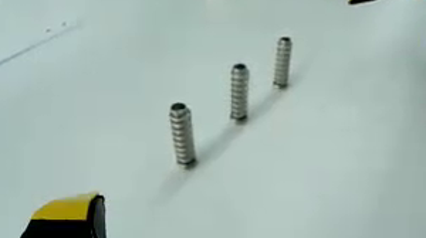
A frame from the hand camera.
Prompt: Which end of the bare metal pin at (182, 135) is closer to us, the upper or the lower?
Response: upper

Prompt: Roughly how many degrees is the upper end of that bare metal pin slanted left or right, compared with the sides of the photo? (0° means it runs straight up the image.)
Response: left by 8°

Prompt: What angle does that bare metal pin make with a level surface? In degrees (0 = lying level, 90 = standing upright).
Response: 90°

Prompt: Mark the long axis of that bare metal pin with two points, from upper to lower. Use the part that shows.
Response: (178, 102) and (187, 168)

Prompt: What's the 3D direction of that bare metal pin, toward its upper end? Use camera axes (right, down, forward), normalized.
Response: x=-0.03, y=-0.75, z=-0.66

